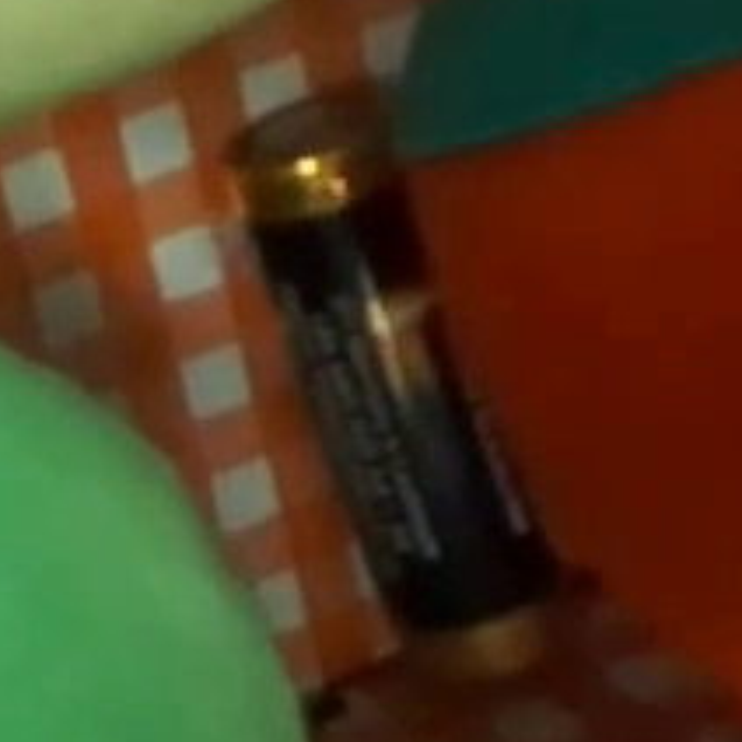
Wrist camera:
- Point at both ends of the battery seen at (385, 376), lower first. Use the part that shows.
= (482, 654) and (289, 103)
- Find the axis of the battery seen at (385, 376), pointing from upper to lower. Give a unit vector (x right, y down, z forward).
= x=0.29, y=0.87, z=0.39
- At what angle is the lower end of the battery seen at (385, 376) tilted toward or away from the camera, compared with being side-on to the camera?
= 23 degrees away
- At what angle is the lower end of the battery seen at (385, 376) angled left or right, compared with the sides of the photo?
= 19 degrees right
